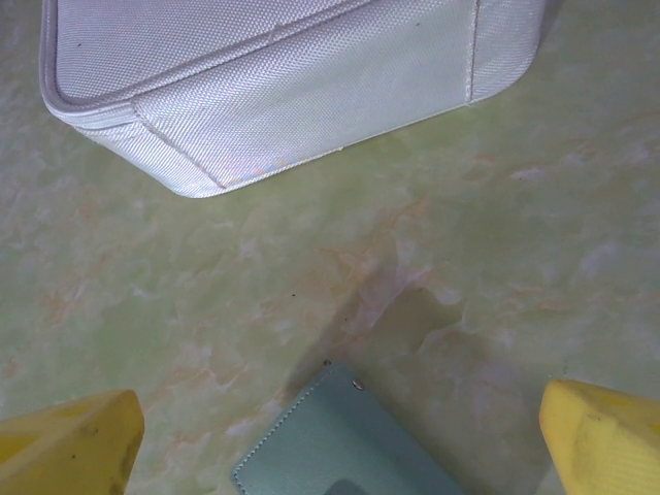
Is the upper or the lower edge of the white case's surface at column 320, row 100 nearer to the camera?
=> Upper
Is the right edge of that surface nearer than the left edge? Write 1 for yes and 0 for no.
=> 0
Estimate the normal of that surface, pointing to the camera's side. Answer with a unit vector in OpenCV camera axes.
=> x=0.21, y=0.91, z=-0.35
